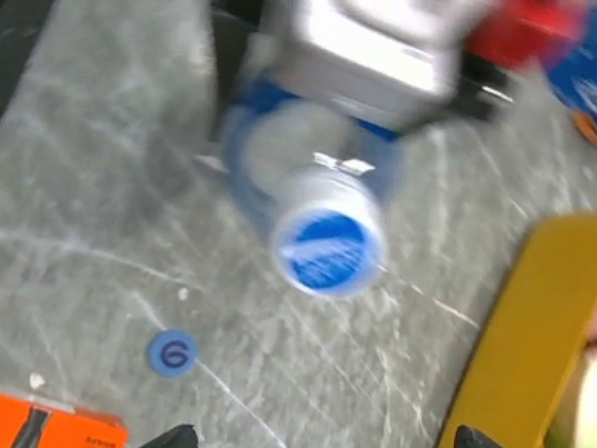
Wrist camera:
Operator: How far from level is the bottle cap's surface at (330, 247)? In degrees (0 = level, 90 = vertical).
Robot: 27 deg.
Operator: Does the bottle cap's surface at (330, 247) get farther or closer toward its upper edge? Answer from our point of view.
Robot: Closer.
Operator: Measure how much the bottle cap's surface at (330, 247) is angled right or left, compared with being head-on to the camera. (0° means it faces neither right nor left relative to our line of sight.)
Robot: 7 deg right.
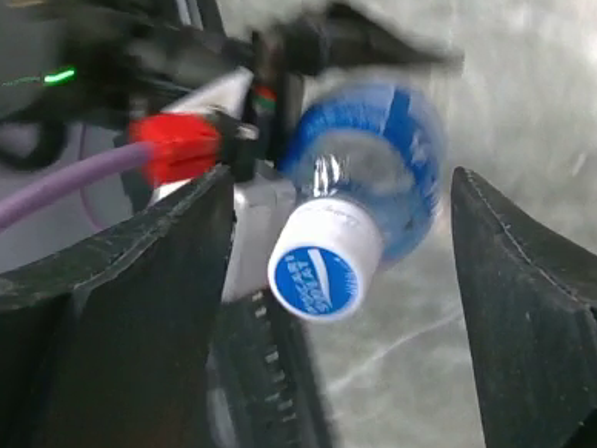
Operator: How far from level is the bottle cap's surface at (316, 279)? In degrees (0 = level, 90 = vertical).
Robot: 31 deg.
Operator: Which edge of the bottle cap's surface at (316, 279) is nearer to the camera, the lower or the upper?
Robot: Upper.
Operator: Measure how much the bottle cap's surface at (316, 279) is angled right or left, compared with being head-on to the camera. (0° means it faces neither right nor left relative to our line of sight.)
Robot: 18 deg left.
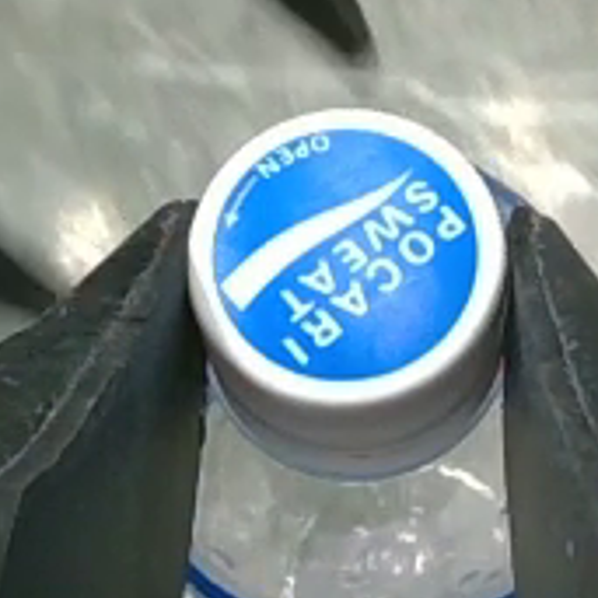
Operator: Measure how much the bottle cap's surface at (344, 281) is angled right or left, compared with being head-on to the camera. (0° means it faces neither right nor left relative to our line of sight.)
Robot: 4 deg left.
